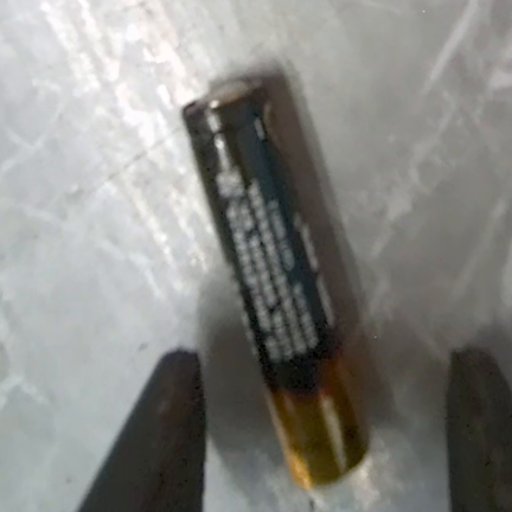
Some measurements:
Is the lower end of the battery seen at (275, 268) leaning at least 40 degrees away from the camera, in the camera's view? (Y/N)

N

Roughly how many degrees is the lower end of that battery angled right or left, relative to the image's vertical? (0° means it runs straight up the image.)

Right by 16 degrees.

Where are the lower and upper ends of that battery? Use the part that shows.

(334, 480) and (223, 84)

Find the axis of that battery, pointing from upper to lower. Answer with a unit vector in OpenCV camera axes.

(0.30, 0.88, 0.37)

